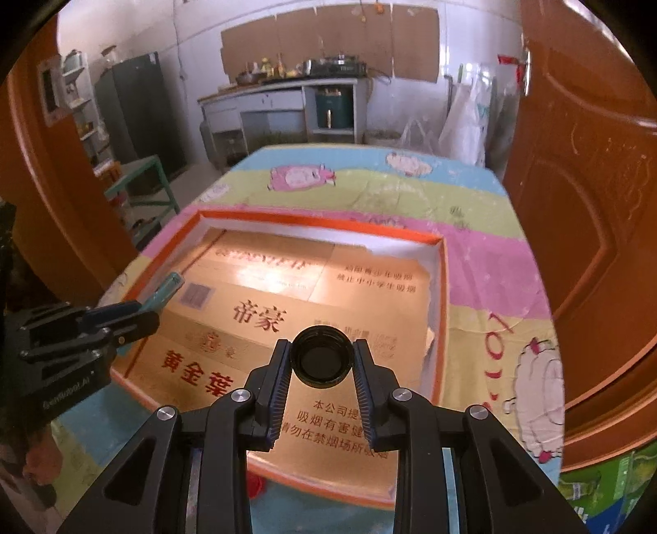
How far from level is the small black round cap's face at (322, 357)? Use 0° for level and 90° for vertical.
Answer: 29 degrees.
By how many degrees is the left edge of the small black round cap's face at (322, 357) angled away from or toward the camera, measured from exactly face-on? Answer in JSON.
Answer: {"direction": "away", "degrees": 3}
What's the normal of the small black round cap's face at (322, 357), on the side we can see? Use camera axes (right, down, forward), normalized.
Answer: [-0.03, -0.27, -0.96]
